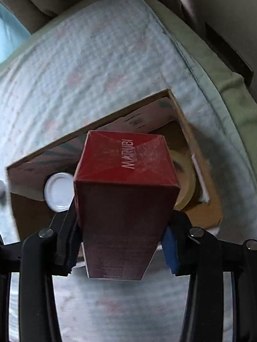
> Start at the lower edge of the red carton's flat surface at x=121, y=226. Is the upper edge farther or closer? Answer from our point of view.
Closer
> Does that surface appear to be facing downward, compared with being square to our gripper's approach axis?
Yes
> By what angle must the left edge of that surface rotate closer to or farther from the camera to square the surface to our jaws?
Turn it 1° closer to the camera
